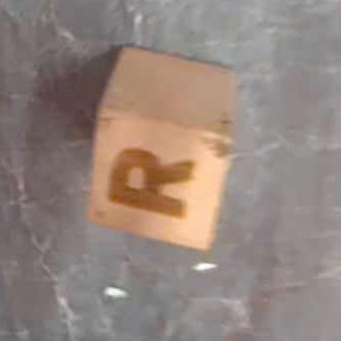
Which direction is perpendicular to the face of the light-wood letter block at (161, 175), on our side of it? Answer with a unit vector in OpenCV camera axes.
(-0.10, 0.59, -0.80)
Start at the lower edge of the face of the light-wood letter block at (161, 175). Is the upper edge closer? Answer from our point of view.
yes
